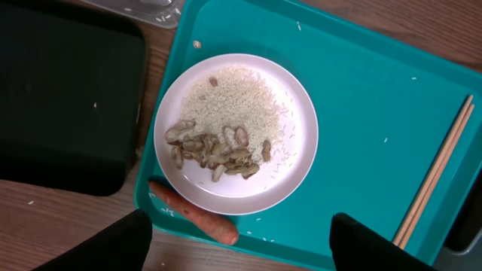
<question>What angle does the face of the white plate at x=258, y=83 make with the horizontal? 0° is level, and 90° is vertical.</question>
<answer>1°</answer>
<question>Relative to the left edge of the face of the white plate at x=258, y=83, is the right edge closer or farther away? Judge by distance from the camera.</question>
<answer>farther away</answer>
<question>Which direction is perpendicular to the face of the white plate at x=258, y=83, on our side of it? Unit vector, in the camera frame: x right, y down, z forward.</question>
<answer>[0.07, 0.21, -0.98]</answer>
